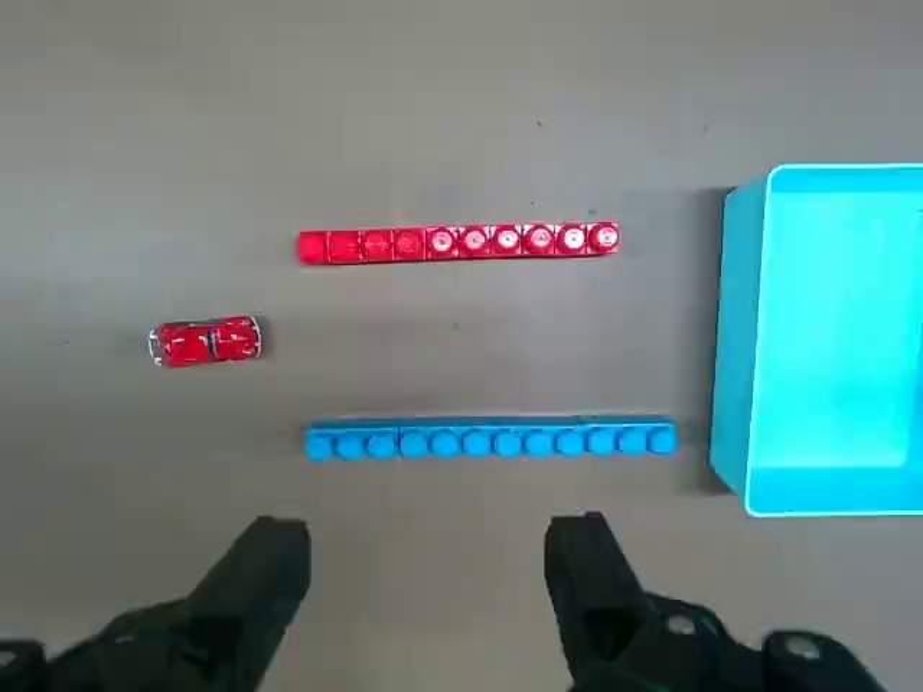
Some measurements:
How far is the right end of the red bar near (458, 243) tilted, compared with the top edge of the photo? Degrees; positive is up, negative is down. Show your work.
Ends: right (619, 240); left (297, 247)
Result: 1

